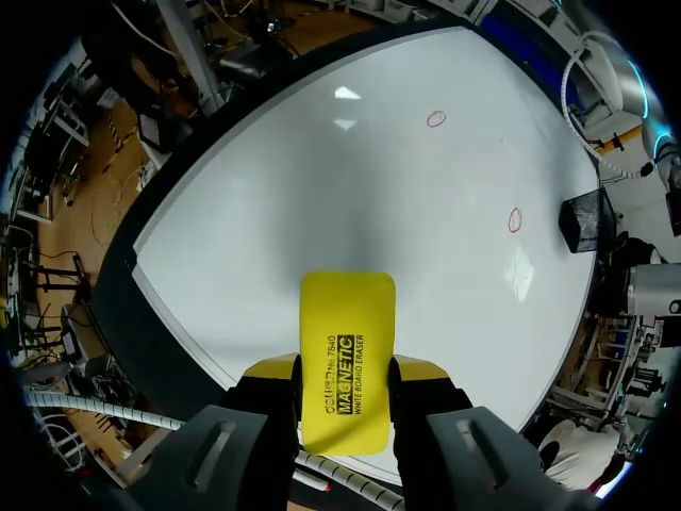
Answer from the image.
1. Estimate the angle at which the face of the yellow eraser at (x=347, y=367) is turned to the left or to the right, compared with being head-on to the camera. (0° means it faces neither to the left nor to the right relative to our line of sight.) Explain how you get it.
Normal (right, down, forward): [0.01, -0.24, -0.97]
Result: Right by 2°.
